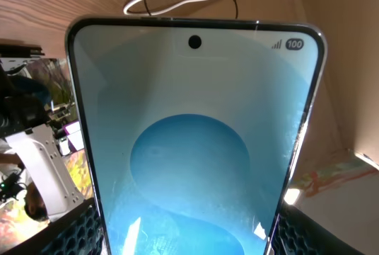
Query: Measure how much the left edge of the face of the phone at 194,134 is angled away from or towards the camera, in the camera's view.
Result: 1 degree away
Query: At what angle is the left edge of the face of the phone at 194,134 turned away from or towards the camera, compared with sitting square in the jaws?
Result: 1 degree away
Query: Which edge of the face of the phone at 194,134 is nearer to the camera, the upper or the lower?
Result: upper
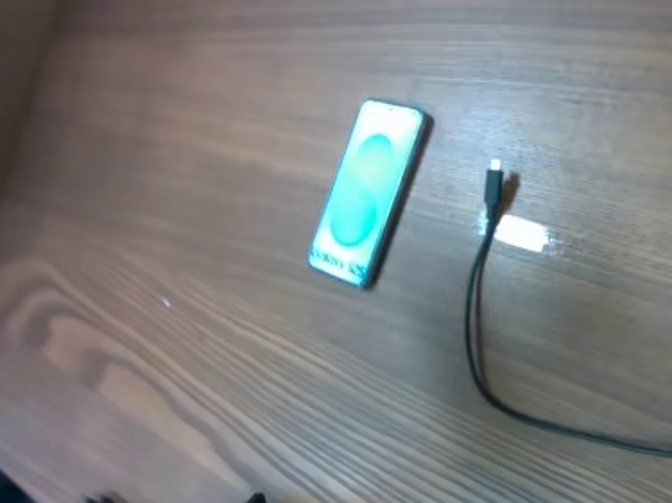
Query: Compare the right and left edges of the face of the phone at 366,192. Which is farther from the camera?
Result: left
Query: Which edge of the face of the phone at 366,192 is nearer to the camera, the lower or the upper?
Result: lower
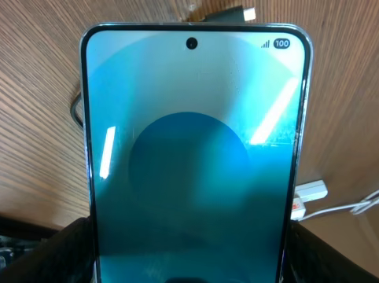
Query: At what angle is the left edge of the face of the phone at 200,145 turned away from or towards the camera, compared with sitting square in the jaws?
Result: 1 degree away
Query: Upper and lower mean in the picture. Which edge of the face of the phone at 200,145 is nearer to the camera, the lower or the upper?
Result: upper
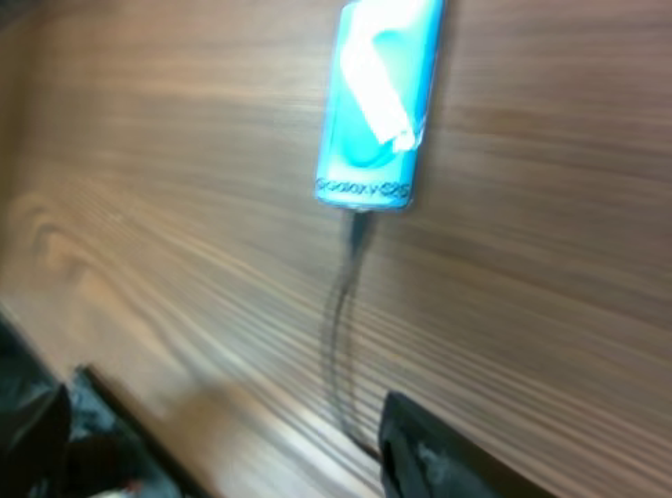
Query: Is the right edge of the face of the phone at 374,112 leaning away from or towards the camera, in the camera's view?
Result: towards
